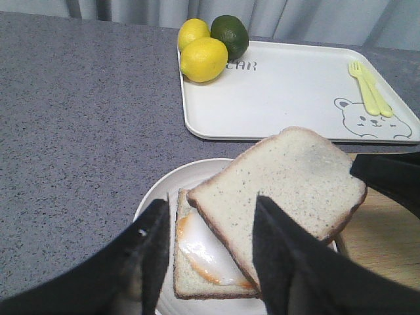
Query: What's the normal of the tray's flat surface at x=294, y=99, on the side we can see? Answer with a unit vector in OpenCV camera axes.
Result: (0.15, -0.66, -0.73)
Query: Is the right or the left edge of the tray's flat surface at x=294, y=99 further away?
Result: The right edge
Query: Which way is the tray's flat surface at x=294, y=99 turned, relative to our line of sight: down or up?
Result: Up
